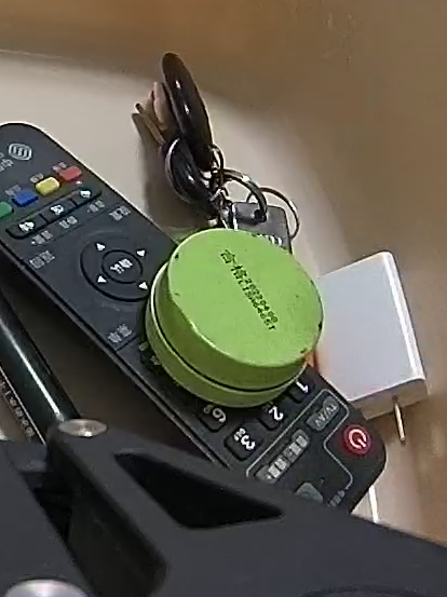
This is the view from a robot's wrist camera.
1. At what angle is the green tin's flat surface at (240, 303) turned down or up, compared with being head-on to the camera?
up by 38 degrees
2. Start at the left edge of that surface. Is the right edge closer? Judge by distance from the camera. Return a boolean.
false
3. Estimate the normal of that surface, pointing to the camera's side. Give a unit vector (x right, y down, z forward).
[0.36, -0.57, -0.74]
